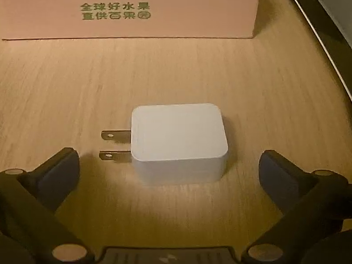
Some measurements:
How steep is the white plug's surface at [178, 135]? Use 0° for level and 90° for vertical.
0 deg

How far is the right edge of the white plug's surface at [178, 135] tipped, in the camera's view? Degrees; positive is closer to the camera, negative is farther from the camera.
-2

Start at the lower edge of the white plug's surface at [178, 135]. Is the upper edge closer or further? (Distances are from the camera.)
further

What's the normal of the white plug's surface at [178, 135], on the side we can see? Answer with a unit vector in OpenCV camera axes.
x=0.02, y=-0.62, z=-0.78

